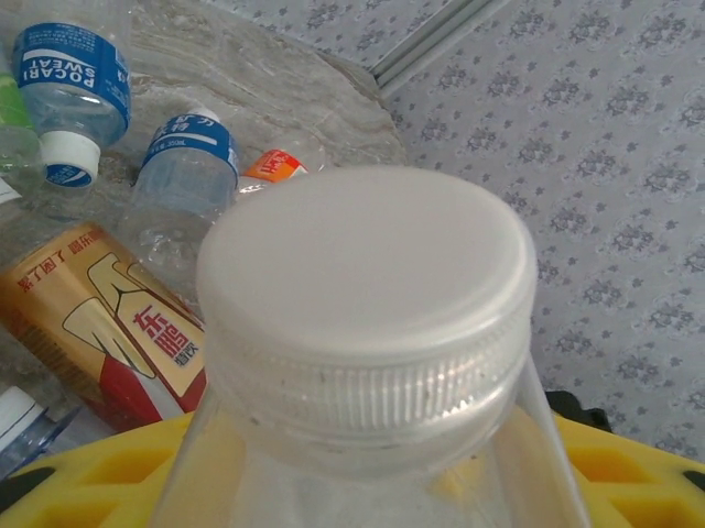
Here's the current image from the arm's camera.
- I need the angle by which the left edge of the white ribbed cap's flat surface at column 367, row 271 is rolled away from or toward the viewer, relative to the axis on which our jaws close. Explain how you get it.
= Normal (right, down, forward): (-0.01, -0.76, -0.65)
Line between the fingertips: (1.00, 0.00, -0.03)
Result: 1 degree toward
